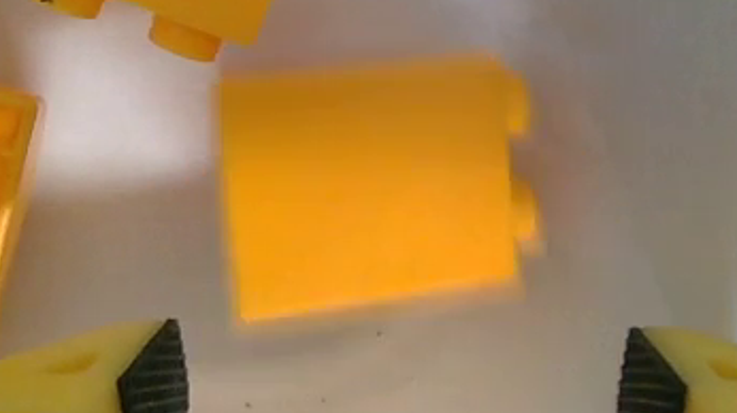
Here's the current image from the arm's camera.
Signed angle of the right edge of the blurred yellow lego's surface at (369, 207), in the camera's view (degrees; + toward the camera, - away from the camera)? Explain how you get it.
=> Normal (right, down, forward): [0.21, 0.34, -0.92]
Result: -13
